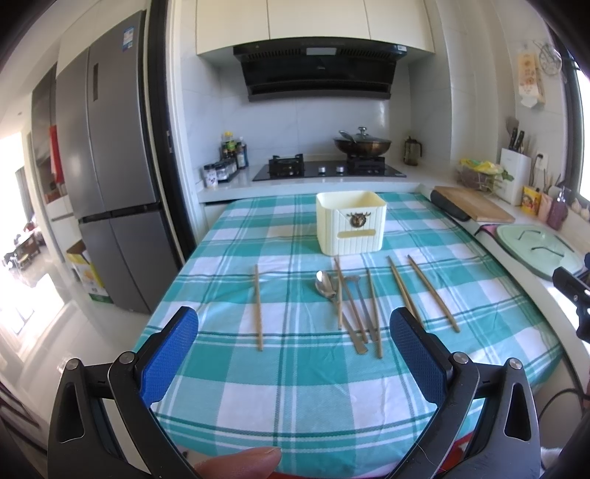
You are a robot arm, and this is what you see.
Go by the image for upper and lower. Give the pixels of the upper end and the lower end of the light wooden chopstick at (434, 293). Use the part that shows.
(406, 256) and (459, 332)

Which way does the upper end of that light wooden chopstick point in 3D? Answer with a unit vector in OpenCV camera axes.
x=-0.04, y=-0.48, z=0.88

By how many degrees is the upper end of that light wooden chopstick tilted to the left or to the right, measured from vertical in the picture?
left by 35°

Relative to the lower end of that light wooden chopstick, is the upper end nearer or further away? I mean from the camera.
further away

